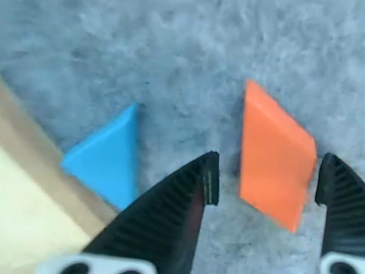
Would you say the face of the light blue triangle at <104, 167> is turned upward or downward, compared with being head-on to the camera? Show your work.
Normal (right, down, forward): [-0.08, 0.60, -0.79]
Result: down
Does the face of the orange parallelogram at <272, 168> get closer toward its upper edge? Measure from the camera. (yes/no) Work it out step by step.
Normal (right, down, forward): [-0.16, 0.58, -0.80]
Result: yes
